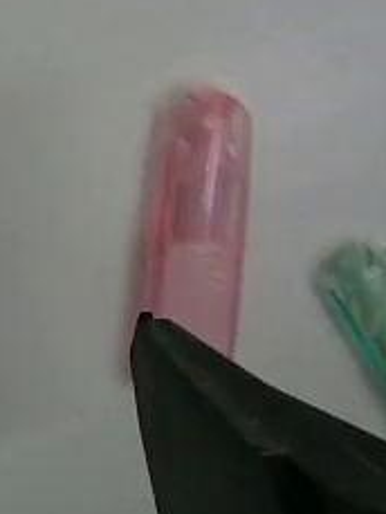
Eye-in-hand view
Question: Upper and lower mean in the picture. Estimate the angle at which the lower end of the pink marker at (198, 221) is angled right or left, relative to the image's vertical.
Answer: 3 degrees left.

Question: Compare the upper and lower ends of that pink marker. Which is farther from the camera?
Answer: Lower.

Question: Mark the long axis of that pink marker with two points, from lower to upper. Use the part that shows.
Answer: (190, 353) and (205, 88)

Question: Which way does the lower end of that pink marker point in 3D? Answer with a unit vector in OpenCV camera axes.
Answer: (-0.05, 0.94, 0.34)

